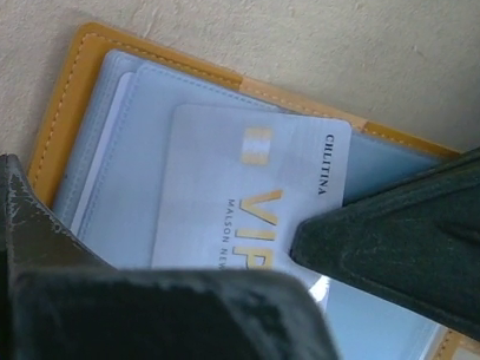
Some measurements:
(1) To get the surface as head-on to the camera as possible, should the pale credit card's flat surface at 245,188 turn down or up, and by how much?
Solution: Turn it 16° up.
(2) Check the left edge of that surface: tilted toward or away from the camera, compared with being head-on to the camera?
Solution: Toward.
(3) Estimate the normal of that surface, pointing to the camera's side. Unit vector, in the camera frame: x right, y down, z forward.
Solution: (0.43, 0.24, -0.87)
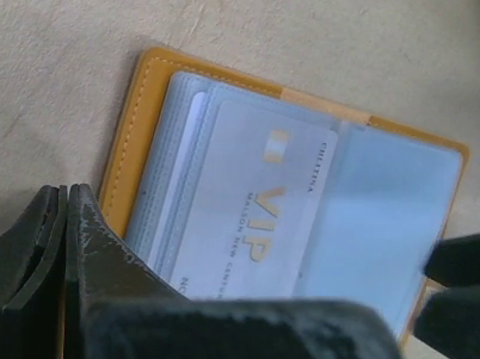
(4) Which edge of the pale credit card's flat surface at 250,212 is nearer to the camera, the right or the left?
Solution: Left.
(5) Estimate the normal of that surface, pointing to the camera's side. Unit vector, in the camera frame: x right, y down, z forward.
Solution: (0.62, 0.26, -0.74)
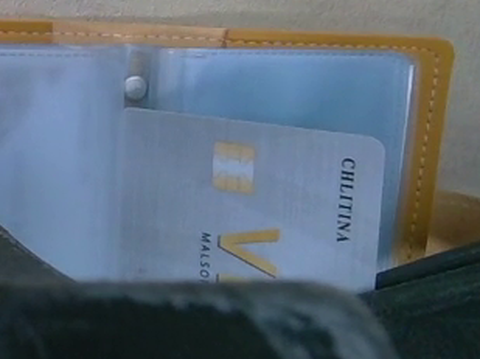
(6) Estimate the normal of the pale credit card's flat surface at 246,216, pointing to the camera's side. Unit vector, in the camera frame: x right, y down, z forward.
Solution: (-0.45, 0.17, -0.88)
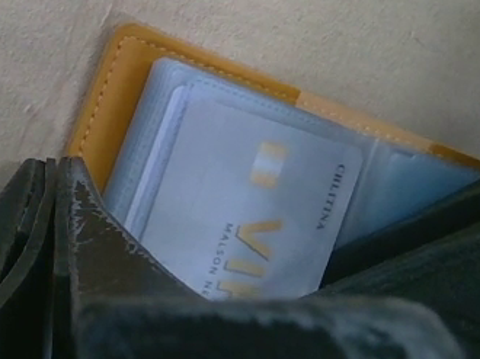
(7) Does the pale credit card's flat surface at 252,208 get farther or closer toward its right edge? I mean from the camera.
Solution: Farther.
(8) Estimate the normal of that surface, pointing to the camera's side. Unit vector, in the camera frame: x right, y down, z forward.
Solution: (0.46, 0.23, -0.86)
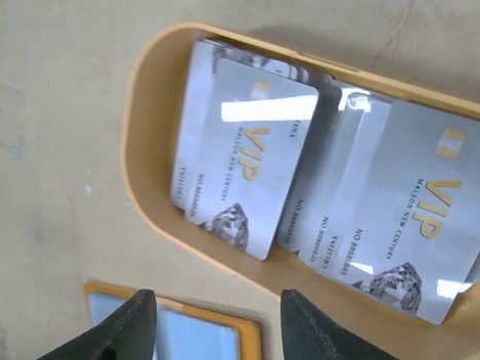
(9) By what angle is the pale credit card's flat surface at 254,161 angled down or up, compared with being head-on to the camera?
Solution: 7° down.
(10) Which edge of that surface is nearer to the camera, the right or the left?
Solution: Right.
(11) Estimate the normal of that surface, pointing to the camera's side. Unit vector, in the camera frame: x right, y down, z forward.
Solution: (-0.53, 0.14, -0.83)
